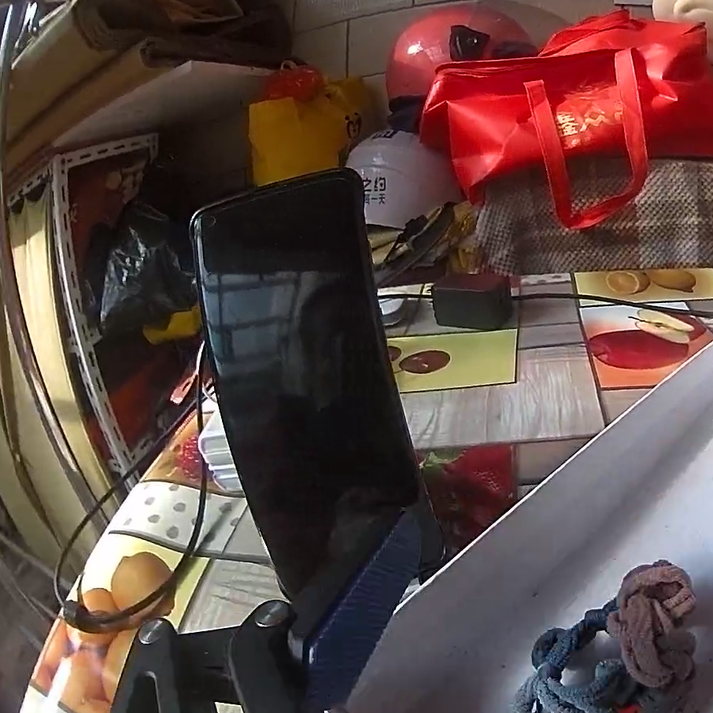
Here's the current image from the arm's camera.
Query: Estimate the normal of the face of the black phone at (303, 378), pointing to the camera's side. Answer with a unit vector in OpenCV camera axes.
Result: (-0.02, 0.03, -1.00)
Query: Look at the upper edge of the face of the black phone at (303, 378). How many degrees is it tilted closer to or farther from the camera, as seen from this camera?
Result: 4° closer to the camera.
